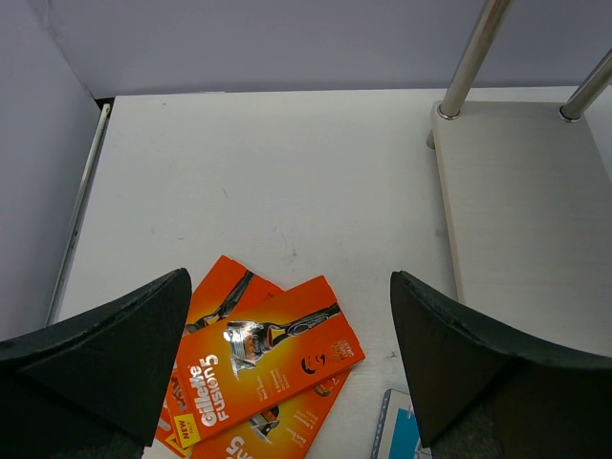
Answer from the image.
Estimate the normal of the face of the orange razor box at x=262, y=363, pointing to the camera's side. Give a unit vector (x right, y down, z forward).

(-0.02, -0.45, -0.89)

